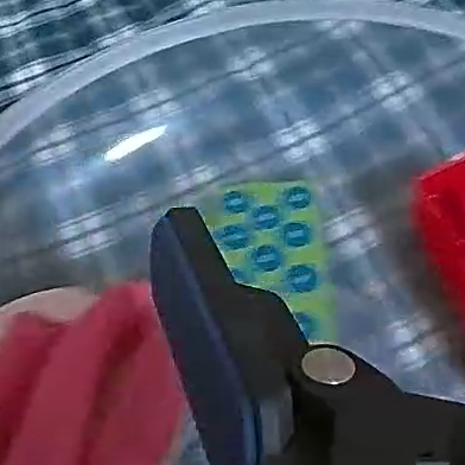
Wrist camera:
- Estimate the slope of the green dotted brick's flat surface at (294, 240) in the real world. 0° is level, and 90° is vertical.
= 11 degrees.
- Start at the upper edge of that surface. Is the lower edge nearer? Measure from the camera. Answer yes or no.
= Yes.
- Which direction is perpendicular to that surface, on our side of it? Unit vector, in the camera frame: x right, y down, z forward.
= x=-0.04, y=-0.69, z=-0.72
